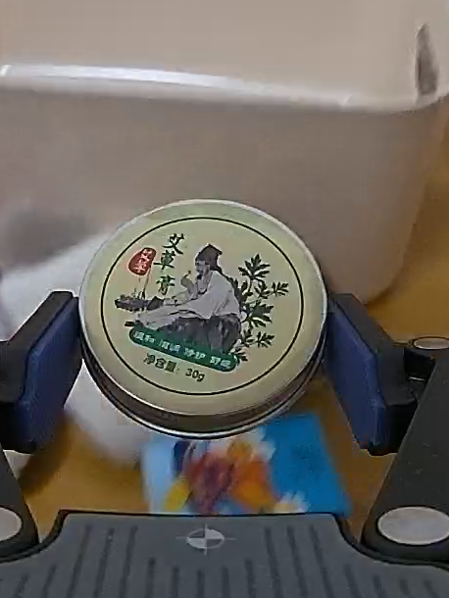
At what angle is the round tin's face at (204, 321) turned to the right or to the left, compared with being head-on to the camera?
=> 2° left.
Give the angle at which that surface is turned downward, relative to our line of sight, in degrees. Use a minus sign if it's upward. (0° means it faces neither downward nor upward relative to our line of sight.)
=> -24
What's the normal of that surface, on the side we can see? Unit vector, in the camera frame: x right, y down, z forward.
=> [-0.01, -0.44, -0.90]
